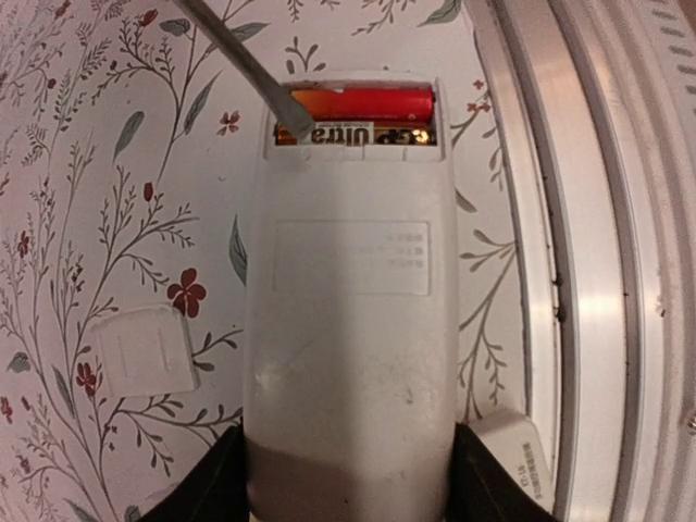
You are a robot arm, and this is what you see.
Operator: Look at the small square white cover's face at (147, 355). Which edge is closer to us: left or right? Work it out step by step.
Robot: Normal (right, down, forward): (-0.15, -0.09, -0.98)
Result: the right edge
